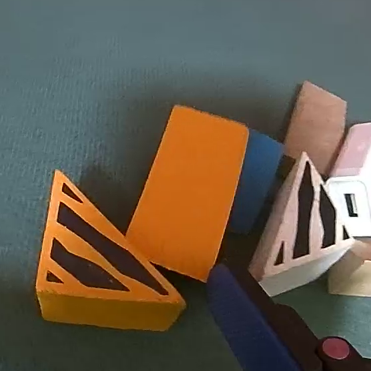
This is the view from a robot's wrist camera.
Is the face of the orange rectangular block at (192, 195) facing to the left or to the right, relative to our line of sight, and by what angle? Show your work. Normal (right, down, forward): (0.09, -0.47, -0.88)
Result: 7° right
